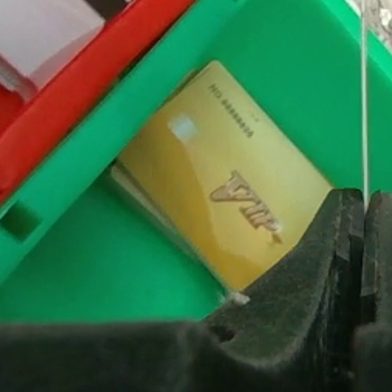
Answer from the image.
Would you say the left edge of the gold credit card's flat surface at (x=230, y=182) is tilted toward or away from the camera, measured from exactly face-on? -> toward
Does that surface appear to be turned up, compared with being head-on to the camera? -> yes
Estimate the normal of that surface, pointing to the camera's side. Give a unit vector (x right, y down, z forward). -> x=0.45, y=-0.15, z=-0.88
